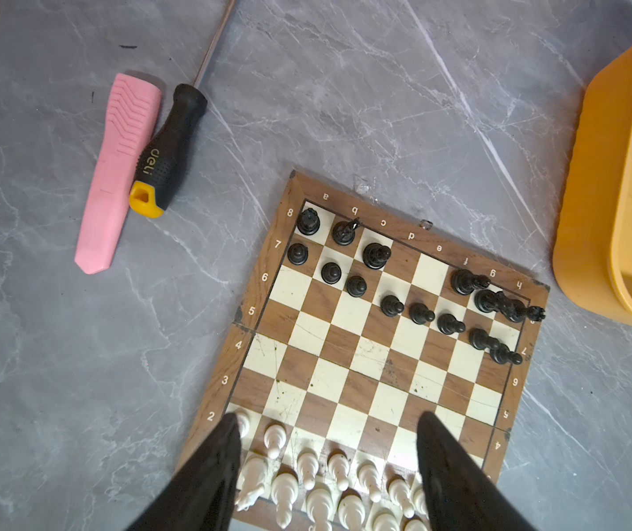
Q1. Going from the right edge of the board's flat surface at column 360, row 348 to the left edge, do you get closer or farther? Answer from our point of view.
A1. closer

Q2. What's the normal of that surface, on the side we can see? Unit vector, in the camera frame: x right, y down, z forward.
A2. [0.08, -0.06, -1.00]

